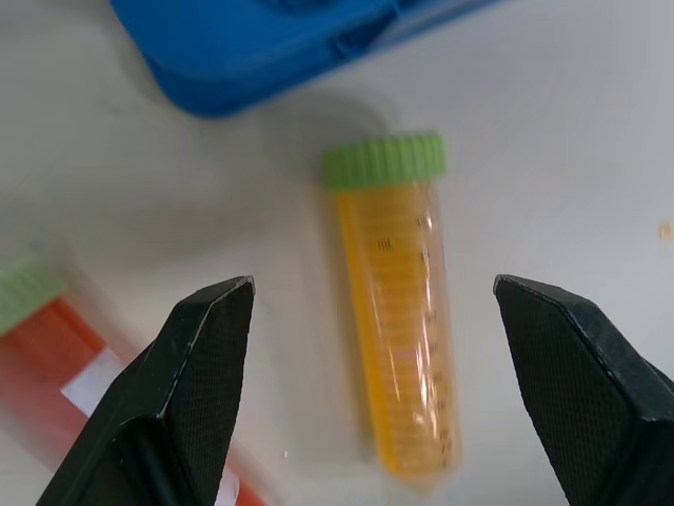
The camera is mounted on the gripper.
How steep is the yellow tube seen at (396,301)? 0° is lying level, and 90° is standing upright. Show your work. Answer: Ends: lower (418,478); upper (376,139)
Axis, upper to lower (right, down, forward): (0.15, 0.96, 0.25)
Up: (0.24, 0.15, -0.96)
Result: 3 degrees
